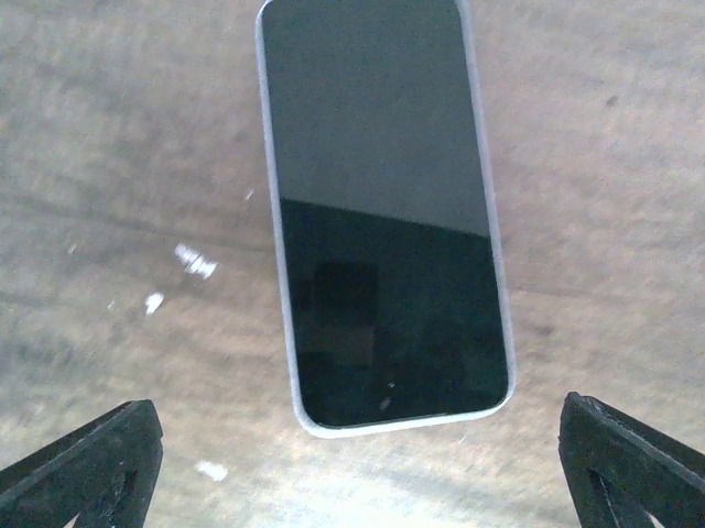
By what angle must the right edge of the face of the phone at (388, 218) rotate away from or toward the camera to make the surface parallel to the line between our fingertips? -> turn it 3° toward the camera
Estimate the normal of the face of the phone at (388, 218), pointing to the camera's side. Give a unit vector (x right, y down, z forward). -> [0.03, -0.07, -1.00]
